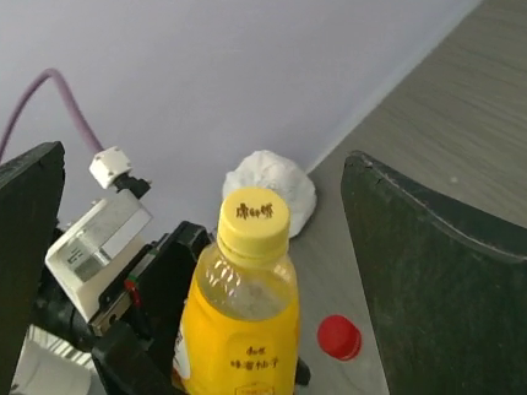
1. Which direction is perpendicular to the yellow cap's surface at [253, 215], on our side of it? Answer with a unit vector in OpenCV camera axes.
x=0.09, y=-0.56, z=-0.82
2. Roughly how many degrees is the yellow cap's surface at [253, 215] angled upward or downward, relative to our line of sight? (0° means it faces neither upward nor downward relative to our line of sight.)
up by 32°
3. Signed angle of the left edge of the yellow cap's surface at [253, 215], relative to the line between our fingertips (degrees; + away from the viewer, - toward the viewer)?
0
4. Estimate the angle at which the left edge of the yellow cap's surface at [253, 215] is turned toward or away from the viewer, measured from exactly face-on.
toward by 5°
